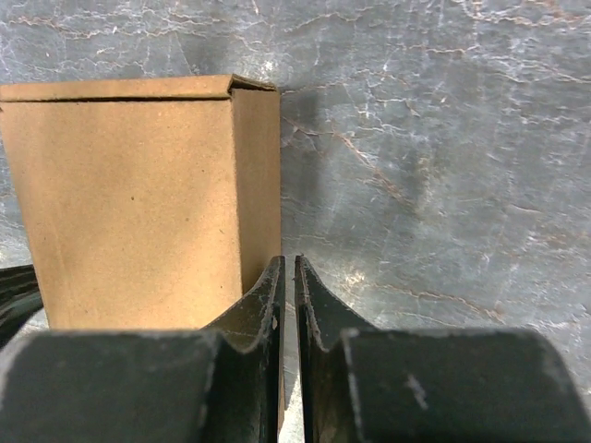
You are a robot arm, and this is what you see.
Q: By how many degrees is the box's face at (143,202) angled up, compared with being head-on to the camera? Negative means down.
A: -20
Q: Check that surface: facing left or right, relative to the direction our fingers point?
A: left
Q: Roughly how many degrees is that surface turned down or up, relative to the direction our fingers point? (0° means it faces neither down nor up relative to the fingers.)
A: 31 deg up
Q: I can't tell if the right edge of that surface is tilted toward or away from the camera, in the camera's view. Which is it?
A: toward the camera
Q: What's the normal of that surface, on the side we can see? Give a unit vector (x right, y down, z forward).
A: x=-0.22, y=0.33, z=-0.92
